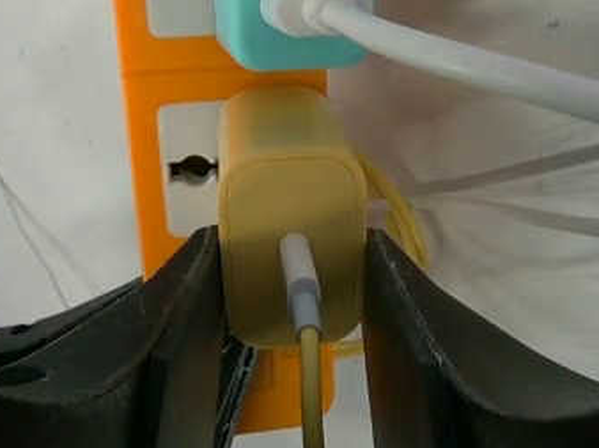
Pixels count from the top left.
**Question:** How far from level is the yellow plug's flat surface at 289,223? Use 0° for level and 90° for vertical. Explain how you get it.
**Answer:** Normal (right, down, forward): x=0.09, y=0.38, z=-0.92
Up: x=-0.67, y=0.44, z=-0.59
Result: 49 deg

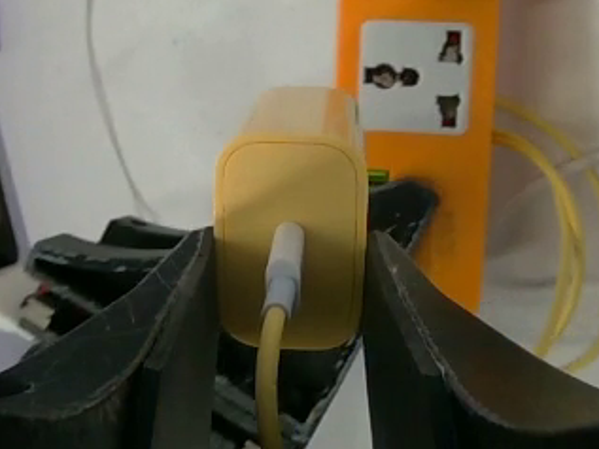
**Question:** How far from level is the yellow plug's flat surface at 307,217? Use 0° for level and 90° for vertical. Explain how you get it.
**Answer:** Normal (right, down, forward): x=-0.08, y=0.33, z=-0.94
Up: x=-0.77, y=0.23, z=-0.59
Result: 46 deg

